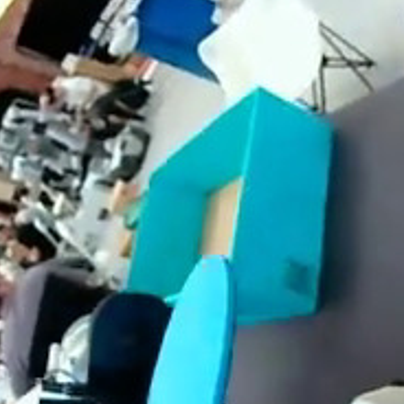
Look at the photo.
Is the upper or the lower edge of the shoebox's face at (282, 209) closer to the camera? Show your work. Normal (right, down, forward): [0.50, -0.31, -0.81]
Result: Lower
